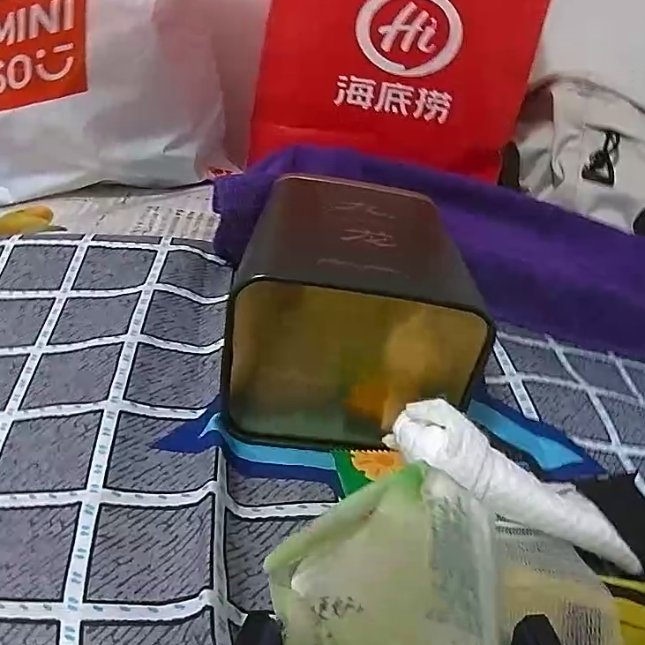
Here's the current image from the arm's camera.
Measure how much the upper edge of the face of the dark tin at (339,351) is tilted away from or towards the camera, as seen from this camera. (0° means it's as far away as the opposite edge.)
33 deg towards
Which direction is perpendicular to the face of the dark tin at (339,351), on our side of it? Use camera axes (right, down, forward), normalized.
[-0.02, 0.50, -0.87]
